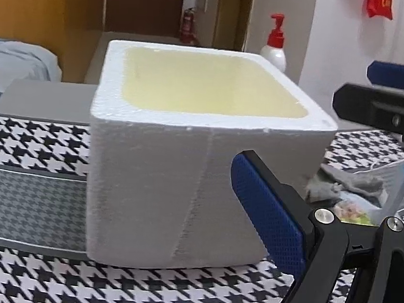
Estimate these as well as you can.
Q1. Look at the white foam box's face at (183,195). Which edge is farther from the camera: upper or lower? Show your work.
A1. Normal (right, down, forward): [0.20, 0.60, -0.78]
Result: lower

